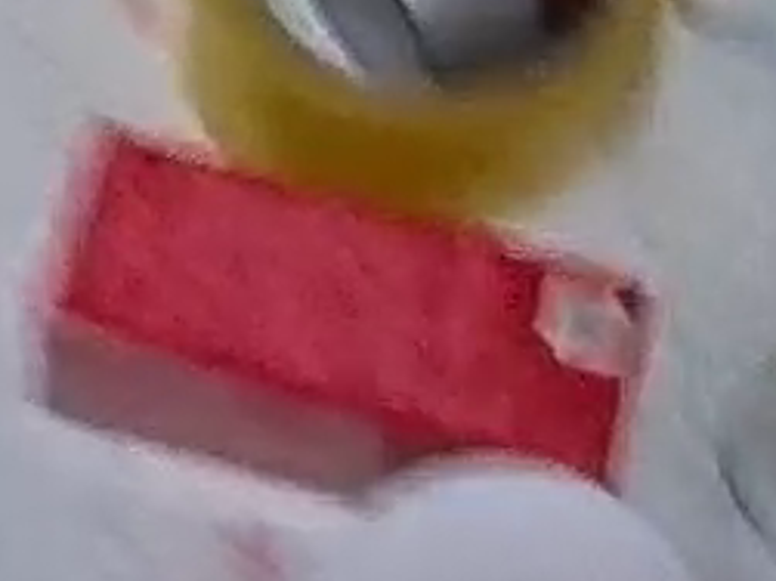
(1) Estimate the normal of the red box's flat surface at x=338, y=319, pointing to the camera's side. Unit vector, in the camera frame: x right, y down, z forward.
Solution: [0.16, -0.46, -0.88]
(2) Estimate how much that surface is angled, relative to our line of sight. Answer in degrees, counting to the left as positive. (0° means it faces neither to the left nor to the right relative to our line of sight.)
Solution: -9
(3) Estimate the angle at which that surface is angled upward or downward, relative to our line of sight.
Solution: up by 27°
